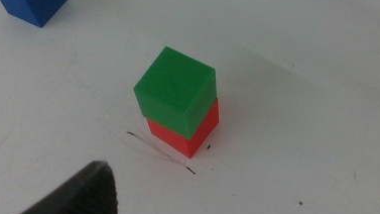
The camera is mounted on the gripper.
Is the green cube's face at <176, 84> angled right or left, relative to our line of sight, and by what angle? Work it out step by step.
Normal (right, down, forward): [-0.11, -0.34, -0.93]
Result: left by 9 deg
